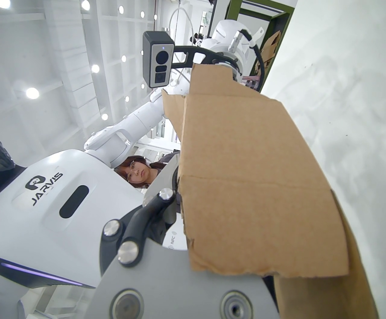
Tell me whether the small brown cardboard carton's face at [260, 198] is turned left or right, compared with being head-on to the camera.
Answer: Right
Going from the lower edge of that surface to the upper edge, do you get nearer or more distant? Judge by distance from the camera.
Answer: More distant
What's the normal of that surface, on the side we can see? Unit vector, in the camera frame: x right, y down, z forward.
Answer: (0.09, -0.52, -0.85)
